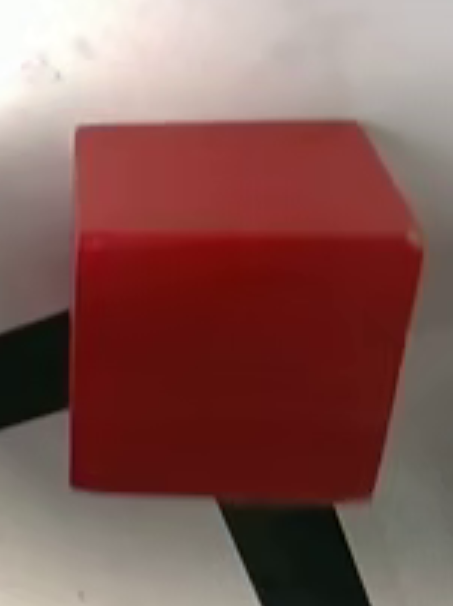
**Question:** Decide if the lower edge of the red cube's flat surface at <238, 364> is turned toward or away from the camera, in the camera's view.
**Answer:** away

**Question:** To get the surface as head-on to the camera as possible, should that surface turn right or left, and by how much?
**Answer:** turn it left by 5 degrees

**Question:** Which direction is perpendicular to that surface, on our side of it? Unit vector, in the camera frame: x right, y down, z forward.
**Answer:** [0.08, 0.46, -0.88]

